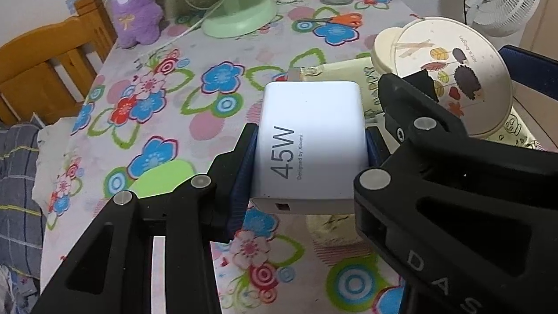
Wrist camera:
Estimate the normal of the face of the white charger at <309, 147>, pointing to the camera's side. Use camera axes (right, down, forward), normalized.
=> [-0.13, -0.37, -0.92]
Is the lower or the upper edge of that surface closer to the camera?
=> lower
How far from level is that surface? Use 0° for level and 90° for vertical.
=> 10 degrees
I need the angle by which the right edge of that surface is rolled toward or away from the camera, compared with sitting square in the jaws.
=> toward by 3 degrees
